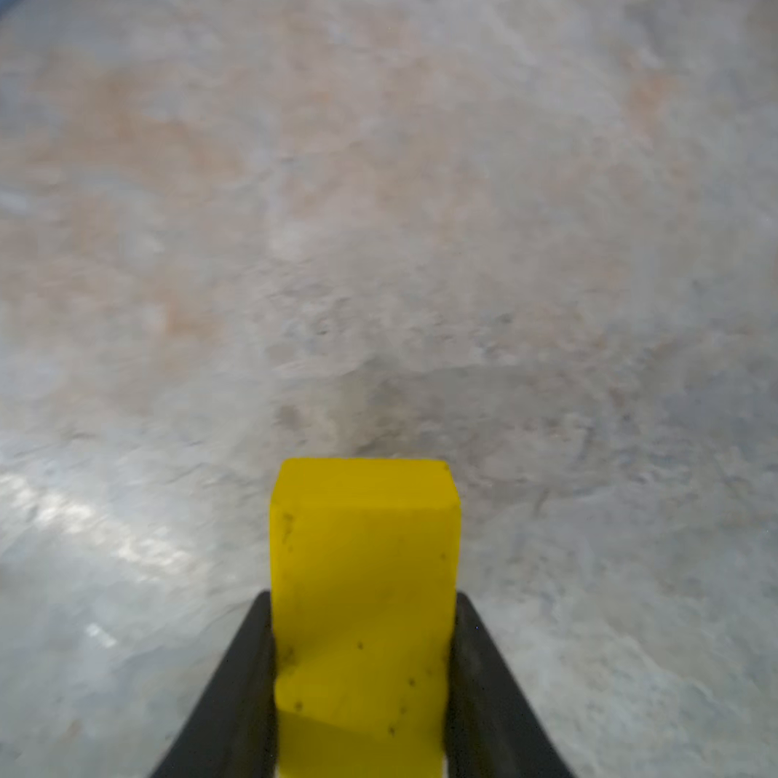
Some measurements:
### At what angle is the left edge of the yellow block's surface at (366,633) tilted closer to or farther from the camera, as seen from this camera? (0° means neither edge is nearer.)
closer by 2 degrees

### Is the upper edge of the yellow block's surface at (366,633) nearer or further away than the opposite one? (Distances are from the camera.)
nearer

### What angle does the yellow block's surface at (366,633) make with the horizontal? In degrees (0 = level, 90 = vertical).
4 degrees

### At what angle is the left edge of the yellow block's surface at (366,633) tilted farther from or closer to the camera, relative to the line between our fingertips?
closer by 2 degrees

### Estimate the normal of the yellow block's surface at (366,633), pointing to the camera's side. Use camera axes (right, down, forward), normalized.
(0.07, 0.20, -0.98)

